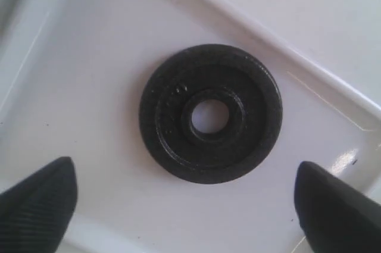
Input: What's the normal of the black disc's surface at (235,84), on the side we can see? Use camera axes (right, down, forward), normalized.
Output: x=0.04, y=0.23, z=-0.97
